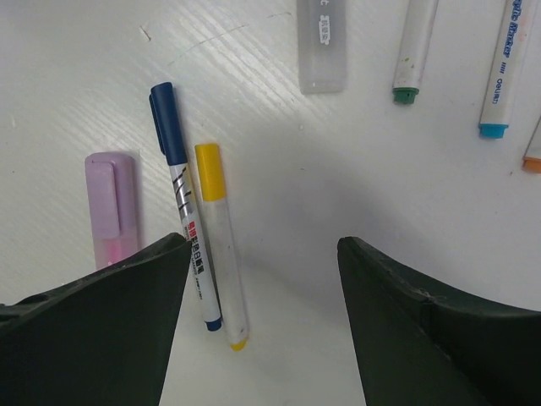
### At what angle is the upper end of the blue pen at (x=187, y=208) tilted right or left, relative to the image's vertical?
13° left.

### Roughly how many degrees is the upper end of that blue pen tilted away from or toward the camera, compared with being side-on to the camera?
12° toward.

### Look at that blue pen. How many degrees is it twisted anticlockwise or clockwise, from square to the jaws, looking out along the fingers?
13° anticlockwise.

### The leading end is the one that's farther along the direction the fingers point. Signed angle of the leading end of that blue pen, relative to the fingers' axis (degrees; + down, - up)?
-52

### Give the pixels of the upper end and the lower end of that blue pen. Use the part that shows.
(x=160, y=83) and (x=215, y=330)

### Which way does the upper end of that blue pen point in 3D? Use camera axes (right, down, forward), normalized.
(-0.17, -0.96, -0.22)

